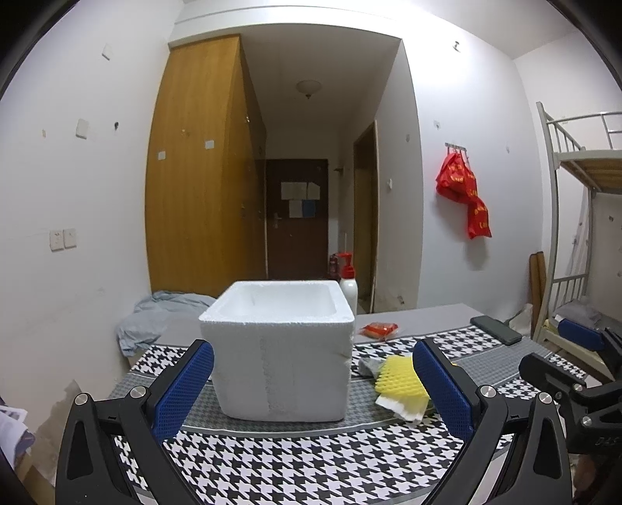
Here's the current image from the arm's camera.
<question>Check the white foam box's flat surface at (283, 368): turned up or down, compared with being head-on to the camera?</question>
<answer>Down.</answer>
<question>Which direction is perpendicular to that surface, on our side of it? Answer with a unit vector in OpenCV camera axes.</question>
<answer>(0.03, 0.14, -0.99)</answer>
